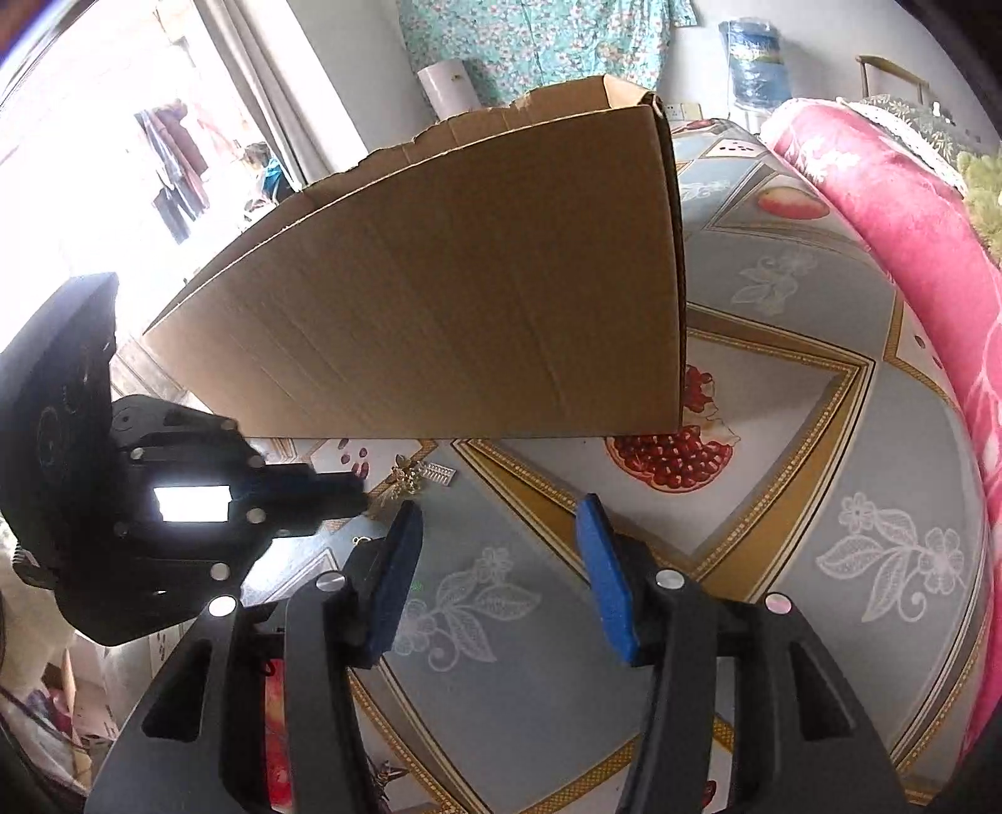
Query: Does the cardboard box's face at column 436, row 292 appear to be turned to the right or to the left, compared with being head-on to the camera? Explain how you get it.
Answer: Normal (right, down, forward): (-0.22, 0.78, -0.59)
Result: To the left.
